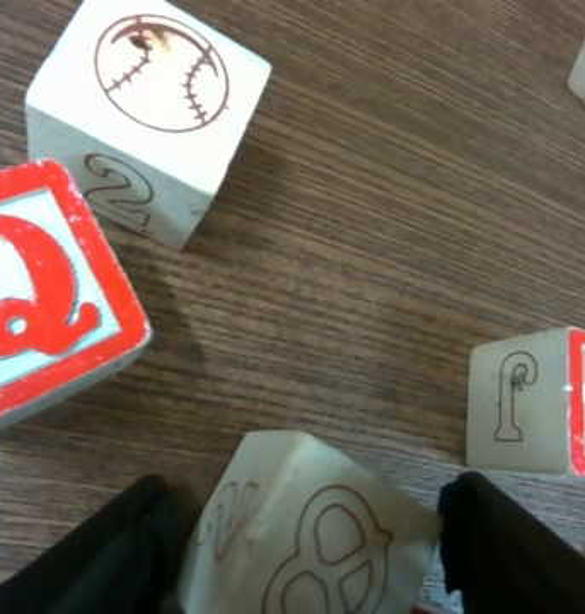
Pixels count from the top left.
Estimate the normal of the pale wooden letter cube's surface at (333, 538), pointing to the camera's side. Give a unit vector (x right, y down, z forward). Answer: (0.31, -0.20, -0.93)
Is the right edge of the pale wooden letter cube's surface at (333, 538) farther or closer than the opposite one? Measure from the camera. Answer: farther
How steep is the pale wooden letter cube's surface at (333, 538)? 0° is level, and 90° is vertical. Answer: 4°
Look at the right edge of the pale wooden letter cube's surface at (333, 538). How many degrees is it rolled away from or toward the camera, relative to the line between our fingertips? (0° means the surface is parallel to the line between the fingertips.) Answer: 20° away from the camera
